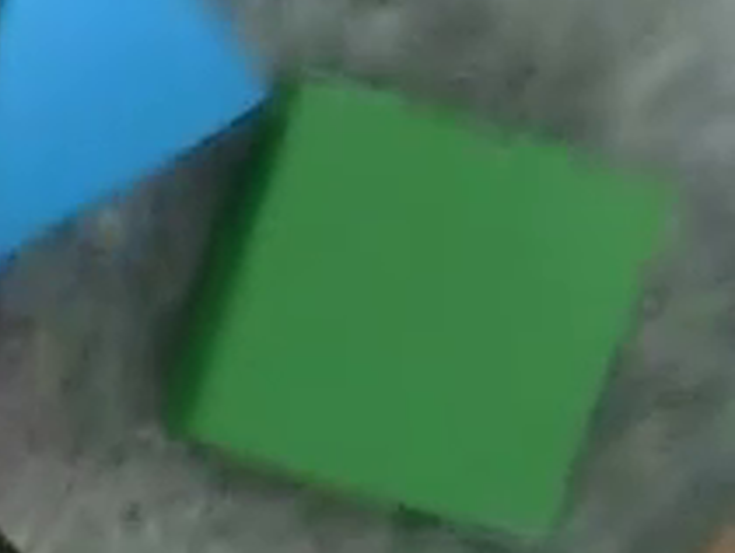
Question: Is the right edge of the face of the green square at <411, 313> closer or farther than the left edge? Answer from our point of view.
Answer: farther

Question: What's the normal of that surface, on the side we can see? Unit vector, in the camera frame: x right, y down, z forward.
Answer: (0.40, 0.16, -0.90)

